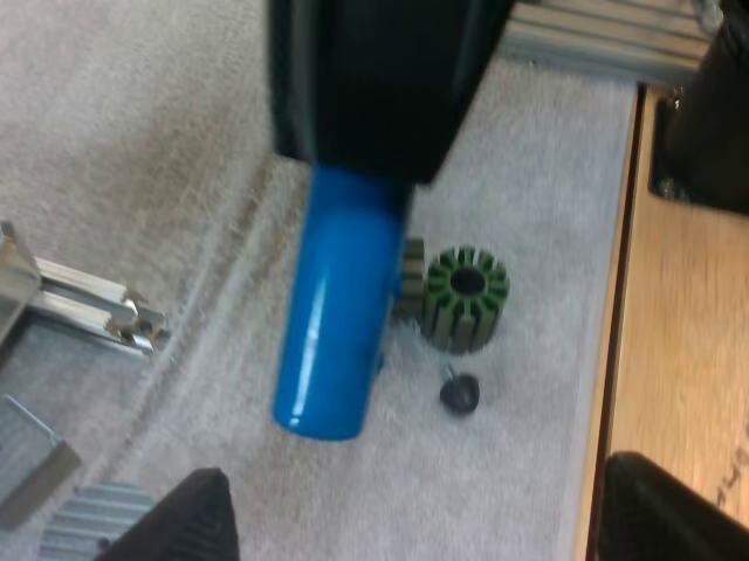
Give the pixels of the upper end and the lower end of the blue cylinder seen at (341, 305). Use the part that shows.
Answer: (362, 173) and (319, 438)
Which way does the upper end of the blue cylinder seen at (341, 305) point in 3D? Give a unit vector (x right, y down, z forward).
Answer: (0.17, -0.95, -0.27)
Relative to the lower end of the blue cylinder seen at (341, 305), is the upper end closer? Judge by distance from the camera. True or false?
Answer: true
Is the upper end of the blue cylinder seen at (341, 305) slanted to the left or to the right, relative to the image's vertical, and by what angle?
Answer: to the right by 9°
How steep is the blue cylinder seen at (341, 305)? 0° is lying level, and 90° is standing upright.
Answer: 46°
